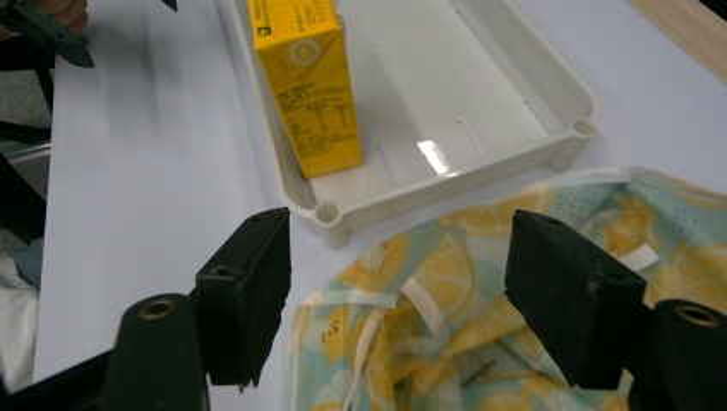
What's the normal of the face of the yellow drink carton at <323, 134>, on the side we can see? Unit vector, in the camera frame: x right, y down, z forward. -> x=0.26, y=0.83, z=-0.50
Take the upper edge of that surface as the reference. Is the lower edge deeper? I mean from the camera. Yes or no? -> Yes
